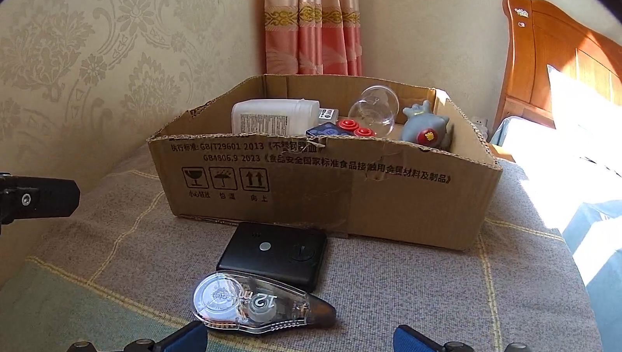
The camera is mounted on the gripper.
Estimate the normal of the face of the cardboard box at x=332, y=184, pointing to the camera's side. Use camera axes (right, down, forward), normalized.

[-0.19, 0.50, -0.84]

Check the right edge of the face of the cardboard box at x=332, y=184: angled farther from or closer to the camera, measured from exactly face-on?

closer to the camera

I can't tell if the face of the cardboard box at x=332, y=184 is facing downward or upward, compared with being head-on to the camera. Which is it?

downward

